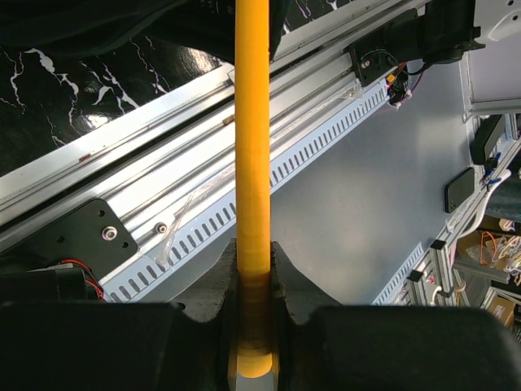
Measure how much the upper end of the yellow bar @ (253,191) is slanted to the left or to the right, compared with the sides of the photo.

0°

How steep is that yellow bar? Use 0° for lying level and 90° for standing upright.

2°

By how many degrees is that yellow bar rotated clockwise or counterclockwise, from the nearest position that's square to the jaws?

counterclockwise by 1°

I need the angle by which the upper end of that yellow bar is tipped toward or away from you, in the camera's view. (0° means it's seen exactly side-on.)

toward me by 8°

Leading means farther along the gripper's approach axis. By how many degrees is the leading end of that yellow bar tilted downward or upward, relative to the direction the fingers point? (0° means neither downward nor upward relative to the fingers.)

upward by 47°

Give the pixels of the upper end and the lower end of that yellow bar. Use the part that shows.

(252,0) and (254,377)

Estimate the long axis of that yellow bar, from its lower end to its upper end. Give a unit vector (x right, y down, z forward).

x=0.00, y=-0.99, z=-0.11

